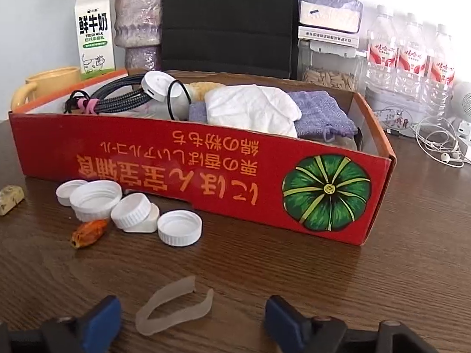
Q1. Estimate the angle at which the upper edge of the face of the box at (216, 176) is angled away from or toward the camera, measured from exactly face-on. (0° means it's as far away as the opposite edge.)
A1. 30 degrees toward the camera.

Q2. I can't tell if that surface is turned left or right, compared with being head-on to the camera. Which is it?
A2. Left.

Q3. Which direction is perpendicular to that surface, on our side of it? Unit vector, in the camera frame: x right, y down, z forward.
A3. [-0.25, 0.47, -0.85]

